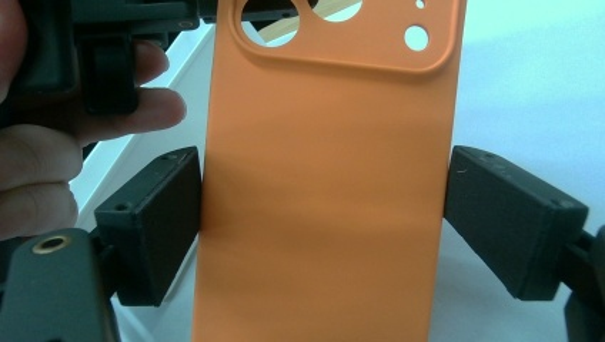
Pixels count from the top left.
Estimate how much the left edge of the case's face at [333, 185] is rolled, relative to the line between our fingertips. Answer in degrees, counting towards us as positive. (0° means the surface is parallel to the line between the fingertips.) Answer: -2
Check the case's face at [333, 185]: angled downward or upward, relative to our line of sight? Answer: down
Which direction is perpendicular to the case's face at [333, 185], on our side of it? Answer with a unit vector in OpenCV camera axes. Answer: [-0.02, 0.10, -0.99]
